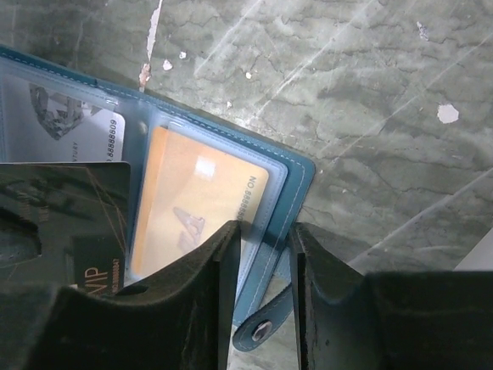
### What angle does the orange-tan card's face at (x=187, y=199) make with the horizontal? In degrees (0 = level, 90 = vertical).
2°

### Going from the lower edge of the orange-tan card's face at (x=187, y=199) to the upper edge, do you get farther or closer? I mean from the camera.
closer

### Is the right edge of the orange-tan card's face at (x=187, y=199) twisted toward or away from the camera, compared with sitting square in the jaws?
toward

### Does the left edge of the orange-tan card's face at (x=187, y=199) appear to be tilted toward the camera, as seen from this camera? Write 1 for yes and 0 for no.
0

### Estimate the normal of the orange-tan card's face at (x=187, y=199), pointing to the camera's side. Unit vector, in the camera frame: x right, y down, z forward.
x=-0.31, y=0.36, z=-0.88

